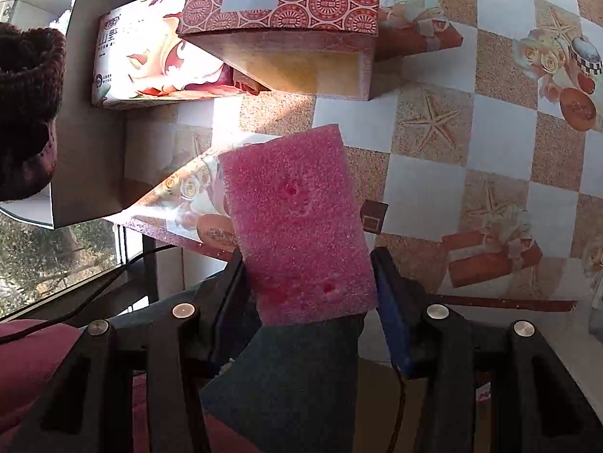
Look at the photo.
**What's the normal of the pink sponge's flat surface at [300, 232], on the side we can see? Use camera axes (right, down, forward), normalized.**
[-0.12, 0.12, -0.99]

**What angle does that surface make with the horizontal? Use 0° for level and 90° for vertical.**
8 degrees

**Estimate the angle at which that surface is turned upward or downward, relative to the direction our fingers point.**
Upward by 18 degrees

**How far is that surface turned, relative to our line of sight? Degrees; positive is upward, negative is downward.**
-8

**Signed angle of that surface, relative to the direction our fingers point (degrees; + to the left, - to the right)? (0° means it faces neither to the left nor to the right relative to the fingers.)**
5

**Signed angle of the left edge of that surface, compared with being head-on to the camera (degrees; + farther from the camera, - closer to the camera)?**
7

